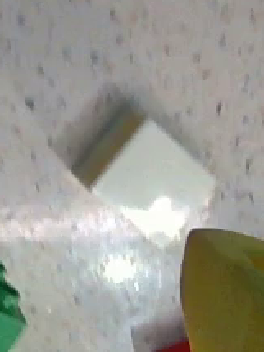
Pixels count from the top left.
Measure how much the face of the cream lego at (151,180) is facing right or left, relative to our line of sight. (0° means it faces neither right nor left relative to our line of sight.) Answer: 29° right.
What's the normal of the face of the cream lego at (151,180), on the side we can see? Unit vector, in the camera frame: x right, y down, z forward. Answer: [0.43, 0.34, -0.84]
